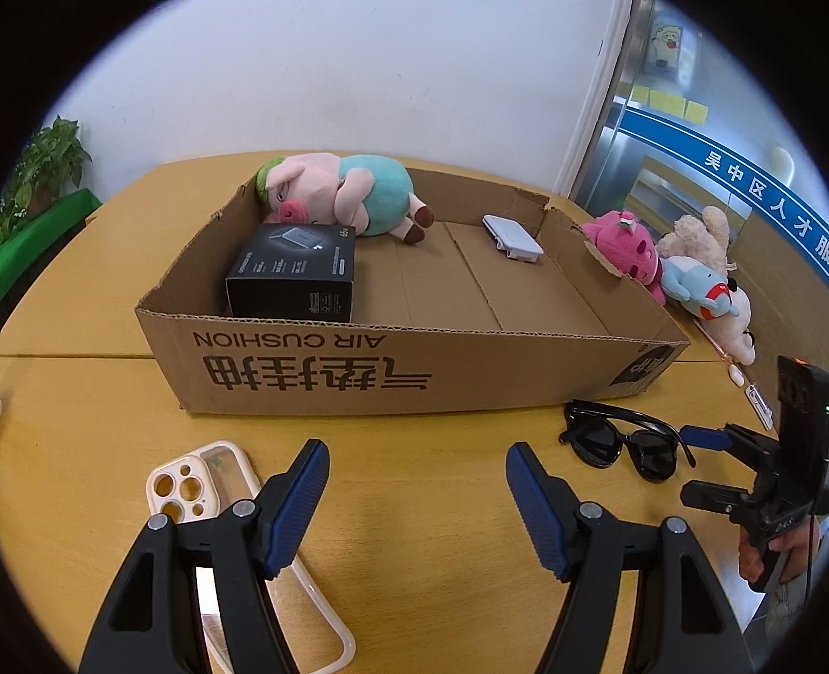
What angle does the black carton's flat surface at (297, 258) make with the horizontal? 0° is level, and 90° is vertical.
1°
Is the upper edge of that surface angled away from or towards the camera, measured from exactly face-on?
Away
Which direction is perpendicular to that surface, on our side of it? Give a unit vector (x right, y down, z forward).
x=0.20, y=-0.70, z=-0.69
